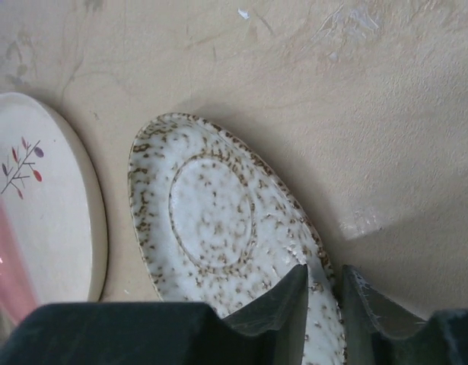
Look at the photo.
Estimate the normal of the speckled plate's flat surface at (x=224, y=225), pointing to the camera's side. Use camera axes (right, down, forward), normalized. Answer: [-0.69, 0.11, -0.72]
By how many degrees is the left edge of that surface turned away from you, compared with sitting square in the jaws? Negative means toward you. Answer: 28
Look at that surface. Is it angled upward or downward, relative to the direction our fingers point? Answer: upward
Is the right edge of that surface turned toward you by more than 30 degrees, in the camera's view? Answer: yes
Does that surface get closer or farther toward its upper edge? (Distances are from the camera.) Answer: closer
